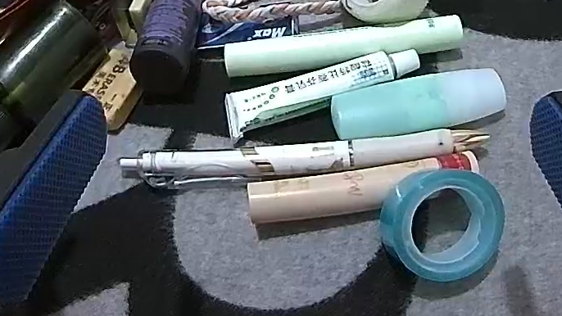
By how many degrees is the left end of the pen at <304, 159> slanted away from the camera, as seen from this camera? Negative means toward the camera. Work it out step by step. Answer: Ends: left <120, 166>; right <486, 134>
Axis, right to left (right, down, forward): (-0.99, 0.08, 0.13)
Result: 5
